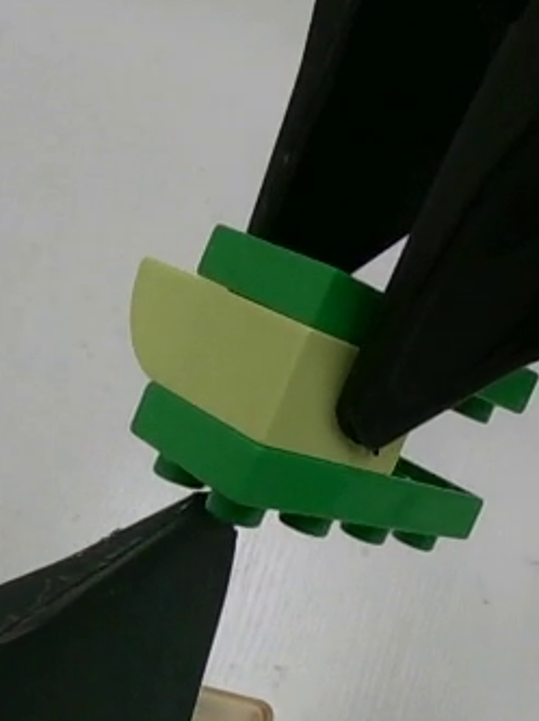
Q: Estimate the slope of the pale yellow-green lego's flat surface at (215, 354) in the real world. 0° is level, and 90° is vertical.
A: 47°.
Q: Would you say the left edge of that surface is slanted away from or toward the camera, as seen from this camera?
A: Away.
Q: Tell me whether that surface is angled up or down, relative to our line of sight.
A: Up.
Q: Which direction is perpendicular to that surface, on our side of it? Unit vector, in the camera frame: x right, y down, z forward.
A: (-0.67, -0.22, -0.71)
